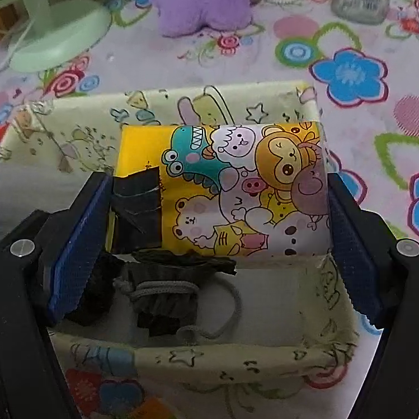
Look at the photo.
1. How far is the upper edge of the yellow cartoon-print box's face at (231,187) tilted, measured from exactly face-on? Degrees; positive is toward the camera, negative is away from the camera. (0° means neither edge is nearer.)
-18
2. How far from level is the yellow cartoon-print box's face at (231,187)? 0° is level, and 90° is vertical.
13°
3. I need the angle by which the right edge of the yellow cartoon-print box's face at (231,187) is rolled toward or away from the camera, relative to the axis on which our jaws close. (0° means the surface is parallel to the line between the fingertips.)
toward by 7°
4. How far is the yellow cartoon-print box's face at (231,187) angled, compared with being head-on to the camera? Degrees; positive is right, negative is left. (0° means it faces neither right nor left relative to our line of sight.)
-4
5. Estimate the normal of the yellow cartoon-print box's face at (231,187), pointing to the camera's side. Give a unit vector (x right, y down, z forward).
x=-0.13, y=-0.25, z=-0.96
